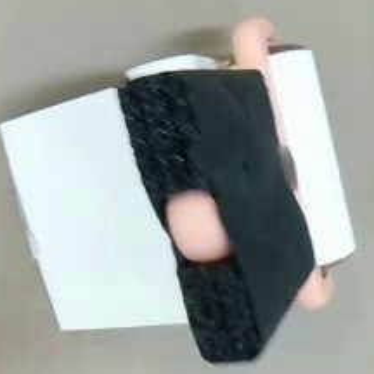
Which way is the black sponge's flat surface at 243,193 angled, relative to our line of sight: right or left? Right.
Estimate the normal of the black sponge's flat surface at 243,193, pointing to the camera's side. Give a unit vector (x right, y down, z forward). [0.88, -0.25, -0.40]
